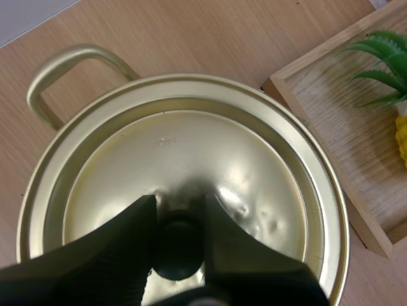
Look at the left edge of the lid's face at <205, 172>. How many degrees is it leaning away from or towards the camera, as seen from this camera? 0 deg
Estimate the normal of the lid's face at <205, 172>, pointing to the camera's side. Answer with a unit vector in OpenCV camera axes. x=-0.01, y=-0.06, z=-1.00
